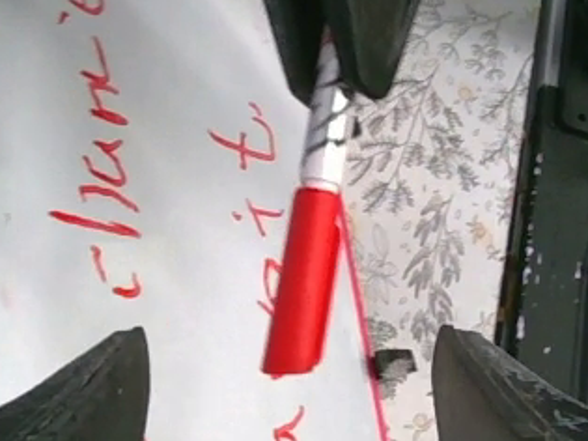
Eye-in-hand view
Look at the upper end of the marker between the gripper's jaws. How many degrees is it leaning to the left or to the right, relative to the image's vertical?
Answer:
to the right by 8°
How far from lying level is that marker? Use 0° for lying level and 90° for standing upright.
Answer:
9°
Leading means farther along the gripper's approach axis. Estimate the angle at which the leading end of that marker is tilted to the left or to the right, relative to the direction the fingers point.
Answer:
to the right by 9°
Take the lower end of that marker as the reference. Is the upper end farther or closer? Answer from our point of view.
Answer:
farther
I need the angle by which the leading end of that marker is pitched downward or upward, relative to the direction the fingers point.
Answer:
upward by 31°
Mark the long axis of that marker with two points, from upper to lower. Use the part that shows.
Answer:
column 341, row 40 and column 292, row 378
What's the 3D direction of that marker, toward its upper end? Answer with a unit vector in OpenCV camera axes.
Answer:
x=0.14, y=-0.97, z=0.19
